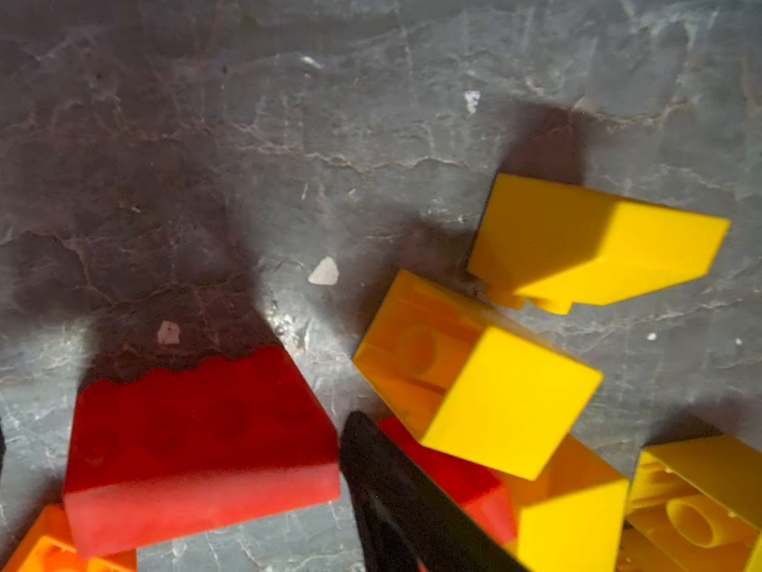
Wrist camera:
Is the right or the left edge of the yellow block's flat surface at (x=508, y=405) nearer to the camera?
left
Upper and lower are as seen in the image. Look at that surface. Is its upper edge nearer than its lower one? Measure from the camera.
yes
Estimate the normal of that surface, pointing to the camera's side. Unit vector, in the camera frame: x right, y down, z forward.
(0.53, 0.39, -0.75)
